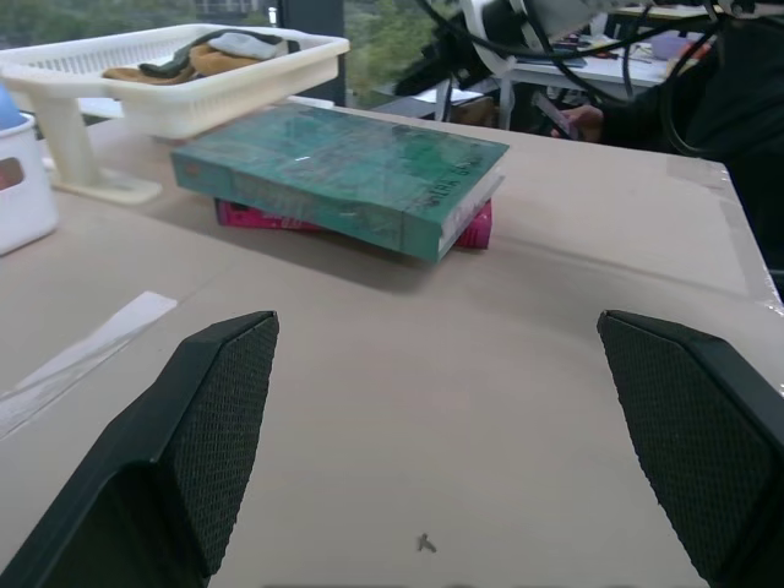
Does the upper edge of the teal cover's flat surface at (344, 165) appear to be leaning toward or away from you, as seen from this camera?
away from me

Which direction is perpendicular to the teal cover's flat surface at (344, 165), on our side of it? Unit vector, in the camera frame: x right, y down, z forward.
[0.04, -0.79, -0.61]

